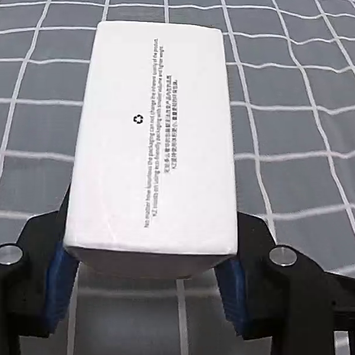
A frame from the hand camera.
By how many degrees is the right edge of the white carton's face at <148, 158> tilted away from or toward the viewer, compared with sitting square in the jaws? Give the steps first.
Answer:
Normal (right, down, forward): [0.10, -0.36, -0.93]
Line between the fingertips: [1.00, -0.01, 0.08]
Result: Away by 2°
